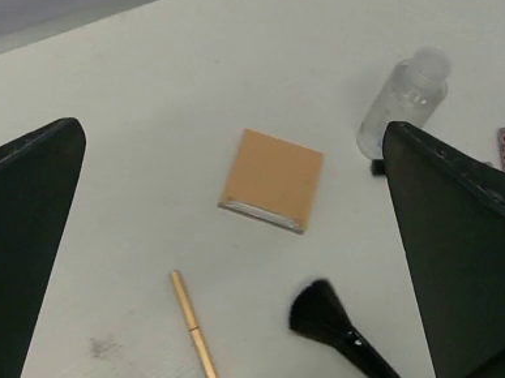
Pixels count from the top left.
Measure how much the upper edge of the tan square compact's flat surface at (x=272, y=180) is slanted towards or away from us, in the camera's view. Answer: away from us by 24°
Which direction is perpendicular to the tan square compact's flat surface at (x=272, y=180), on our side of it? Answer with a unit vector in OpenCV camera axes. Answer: (0.14, -0.38, -0.91)
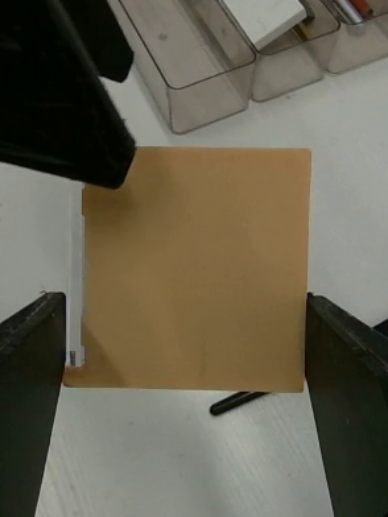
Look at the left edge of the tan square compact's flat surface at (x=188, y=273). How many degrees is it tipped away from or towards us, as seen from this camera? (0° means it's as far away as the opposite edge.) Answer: away from us by 4°
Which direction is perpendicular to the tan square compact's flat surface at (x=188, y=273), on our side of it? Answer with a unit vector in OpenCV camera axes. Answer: (-0.06, 0.12, -0.99)
